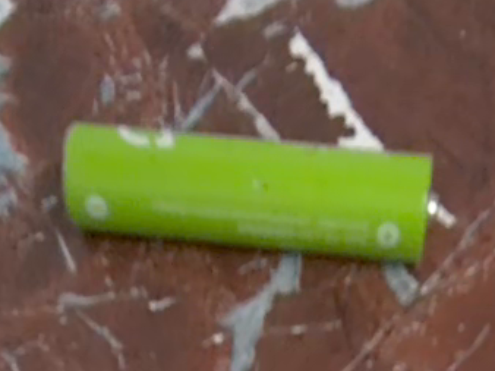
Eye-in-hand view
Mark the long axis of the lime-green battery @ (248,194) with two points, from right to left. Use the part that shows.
(428,216) and (63,172)
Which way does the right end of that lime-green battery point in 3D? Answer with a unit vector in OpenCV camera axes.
[0.99, 0.09, -0.14]
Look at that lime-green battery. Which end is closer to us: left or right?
the right end
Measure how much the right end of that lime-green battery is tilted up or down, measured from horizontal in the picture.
7 degrees down
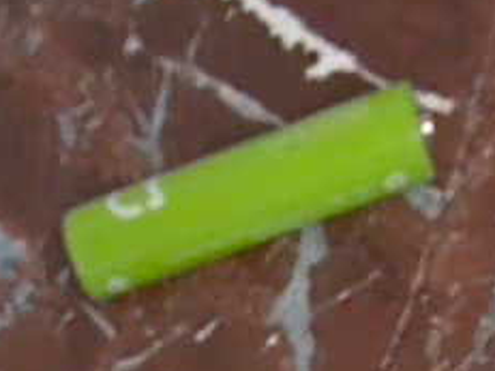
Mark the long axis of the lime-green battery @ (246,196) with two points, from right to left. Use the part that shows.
(425,126) and (71,264)
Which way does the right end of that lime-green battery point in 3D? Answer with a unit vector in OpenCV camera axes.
[0.93, -0.32, -0.15]
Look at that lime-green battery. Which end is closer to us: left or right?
the right end
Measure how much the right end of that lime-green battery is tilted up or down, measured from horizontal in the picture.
21 degrees up
